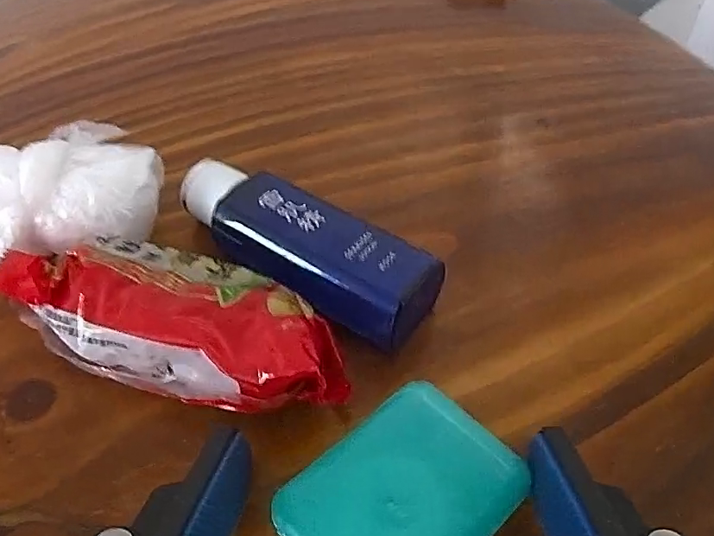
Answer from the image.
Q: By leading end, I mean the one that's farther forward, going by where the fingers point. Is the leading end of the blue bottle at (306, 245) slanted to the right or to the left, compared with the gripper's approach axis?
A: Left.
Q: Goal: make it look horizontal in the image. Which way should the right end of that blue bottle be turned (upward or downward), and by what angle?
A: Turn it up by 30°.
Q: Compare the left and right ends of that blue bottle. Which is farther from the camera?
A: Left.
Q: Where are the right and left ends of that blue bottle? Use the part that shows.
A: (428, 316) and (185, 175)
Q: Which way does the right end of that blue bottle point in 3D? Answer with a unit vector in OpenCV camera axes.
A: (0.80, 0.46, -0.38)
